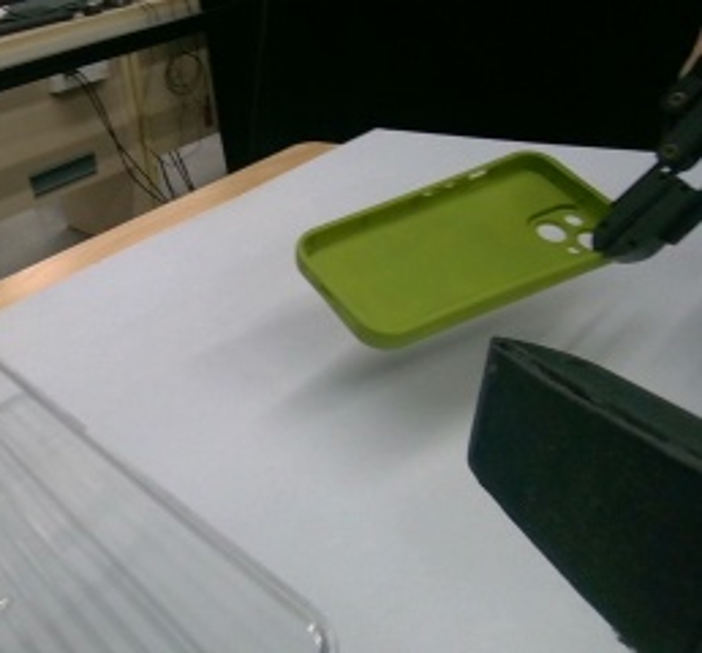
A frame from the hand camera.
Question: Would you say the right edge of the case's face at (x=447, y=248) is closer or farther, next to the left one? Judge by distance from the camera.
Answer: Farther.

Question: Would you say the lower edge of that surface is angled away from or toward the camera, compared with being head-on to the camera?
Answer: Toward.

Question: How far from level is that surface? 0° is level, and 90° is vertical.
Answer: 22°.

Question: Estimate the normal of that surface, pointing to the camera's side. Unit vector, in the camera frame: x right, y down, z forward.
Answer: (0.17, -0.61, -0.77)

